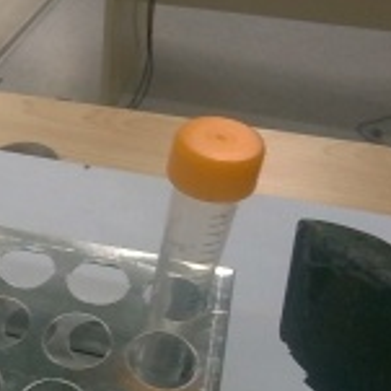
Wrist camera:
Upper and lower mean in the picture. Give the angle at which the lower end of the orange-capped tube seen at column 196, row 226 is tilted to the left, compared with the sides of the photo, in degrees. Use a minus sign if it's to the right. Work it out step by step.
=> Ends: lower column 170, row 331; upper column 222, row 118
Result: 14
